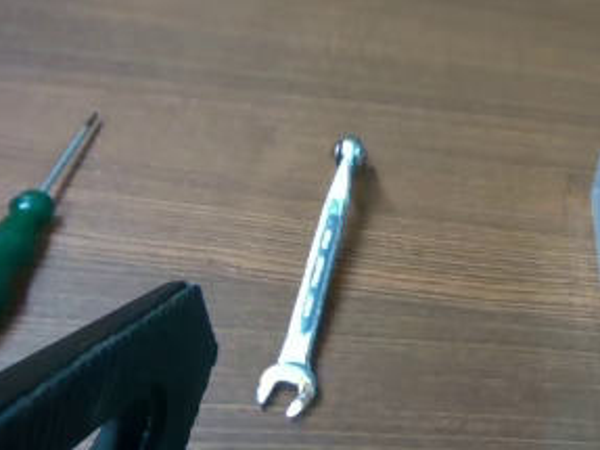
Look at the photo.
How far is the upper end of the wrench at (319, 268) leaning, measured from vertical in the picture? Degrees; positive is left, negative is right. -15
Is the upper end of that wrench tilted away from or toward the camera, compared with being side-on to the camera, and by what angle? 36° away from the camera.
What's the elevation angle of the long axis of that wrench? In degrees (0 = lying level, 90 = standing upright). 5°.
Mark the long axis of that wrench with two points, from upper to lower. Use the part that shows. (354, 137) and (280, 416)
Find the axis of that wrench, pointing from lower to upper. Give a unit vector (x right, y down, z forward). [0.21, -0.77, 0.61]
